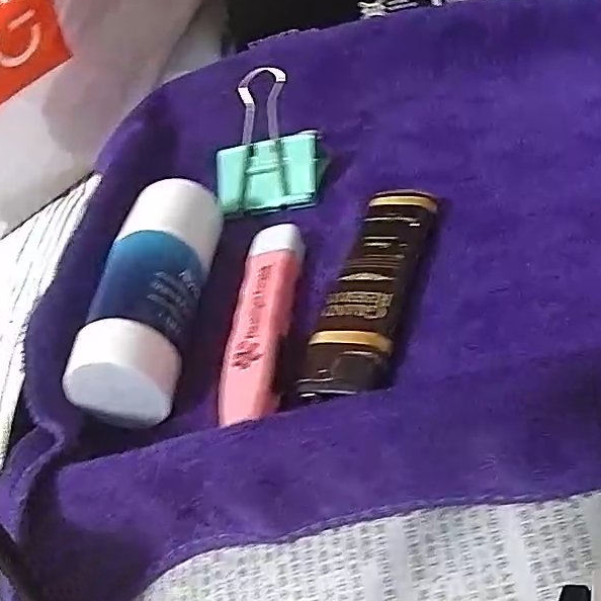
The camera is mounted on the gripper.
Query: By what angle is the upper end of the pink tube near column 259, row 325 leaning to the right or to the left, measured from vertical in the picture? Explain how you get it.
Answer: Ends: upper column 285, row 223; lower column 241, row 429
Result: 12° right.
